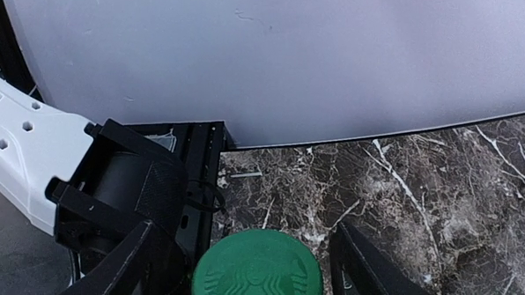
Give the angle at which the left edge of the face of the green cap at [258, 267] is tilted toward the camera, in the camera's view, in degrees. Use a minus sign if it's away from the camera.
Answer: -1
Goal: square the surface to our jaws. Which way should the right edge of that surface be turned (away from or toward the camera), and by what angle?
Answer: Turn it 3° away from the camera
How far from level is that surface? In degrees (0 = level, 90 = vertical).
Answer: 7°
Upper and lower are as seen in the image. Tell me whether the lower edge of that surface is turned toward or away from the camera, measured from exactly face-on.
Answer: Toward the camera
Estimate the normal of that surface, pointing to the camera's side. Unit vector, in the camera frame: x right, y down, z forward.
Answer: (-0.02, -0.64, -0.77)
